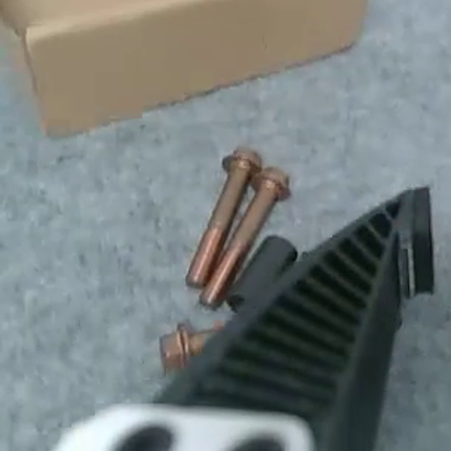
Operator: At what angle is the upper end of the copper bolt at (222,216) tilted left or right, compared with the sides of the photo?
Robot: 21° right
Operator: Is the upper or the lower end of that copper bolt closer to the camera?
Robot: lower
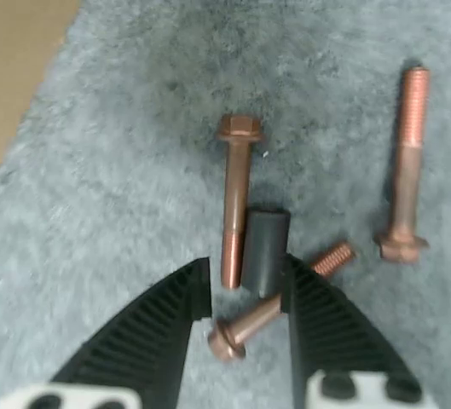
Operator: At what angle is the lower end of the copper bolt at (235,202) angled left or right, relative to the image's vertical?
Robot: 4° left
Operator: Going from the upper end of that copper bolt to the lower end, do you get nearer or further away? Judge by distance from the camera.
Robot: further away
